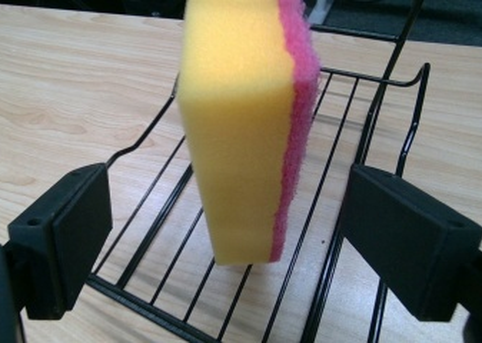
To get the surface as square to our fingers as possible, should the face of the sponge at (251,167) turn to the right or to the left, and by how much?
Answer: Turn it 4 deg to the right.
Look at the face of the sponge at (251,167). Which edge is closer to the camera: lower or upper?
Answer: The upper edge.
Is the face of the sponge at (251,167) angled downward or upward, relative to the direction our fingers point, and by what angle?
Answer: 37 deg downward.
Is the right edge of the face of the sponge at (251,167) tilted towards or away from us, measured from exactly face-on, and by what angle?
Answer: 4 deg away from us.
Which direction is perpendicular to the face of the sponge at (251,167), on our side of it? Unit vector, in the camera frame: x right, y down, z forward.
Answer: x=0.02, y=0.81, z=-0.58
